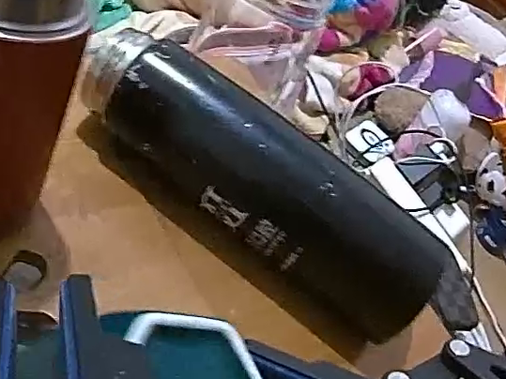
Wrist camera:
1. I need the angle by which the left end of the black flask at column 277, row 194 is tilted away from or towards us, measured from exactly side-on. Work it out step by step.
Ends: left column 120, row 75; right column 427, row 319
Axis, right to left (right, down, forward): (-0.79, -0.61, 0.06)
Result: 1° away
